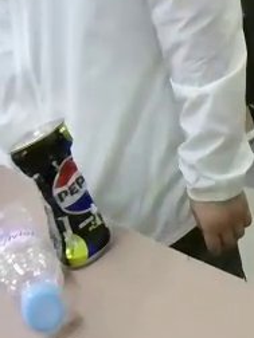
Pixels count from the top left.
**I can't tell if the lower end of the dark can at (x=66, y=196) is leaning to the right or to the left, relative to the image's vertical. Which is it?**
To the right

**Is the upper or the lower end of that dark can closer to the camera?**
The upper end

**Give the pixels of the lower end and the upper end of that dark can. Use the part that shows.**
(x=98, y=259) and (x=39, y=132)

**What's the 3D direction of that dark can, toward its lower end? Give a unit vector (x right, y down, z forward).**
x=0.38, y=0.86, z=0.35

